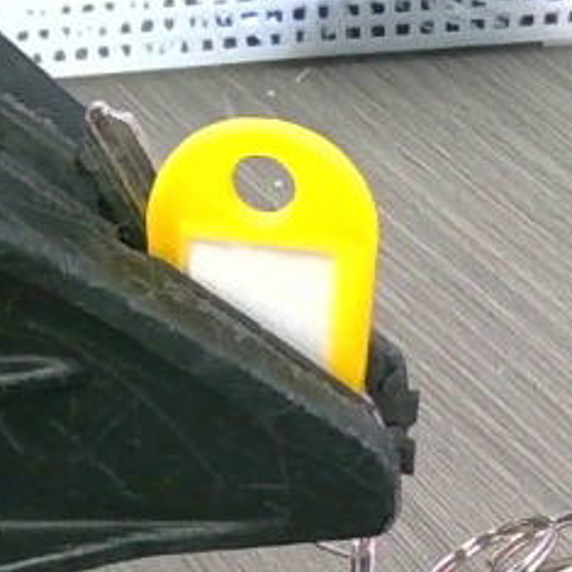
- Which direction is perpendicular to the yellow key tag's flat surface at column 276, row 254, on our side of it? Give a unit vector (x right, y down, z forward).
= (-0.14, 0.45, -0.88)
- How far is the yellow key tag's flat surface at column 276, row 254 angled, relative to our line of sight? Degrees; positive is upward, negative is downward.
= -25
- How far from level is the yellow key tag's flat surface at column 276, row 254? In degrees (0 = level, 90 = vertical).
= 68 deg
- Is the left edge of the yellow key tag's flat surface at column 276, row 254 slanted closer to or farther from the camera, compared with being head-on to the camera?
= farther
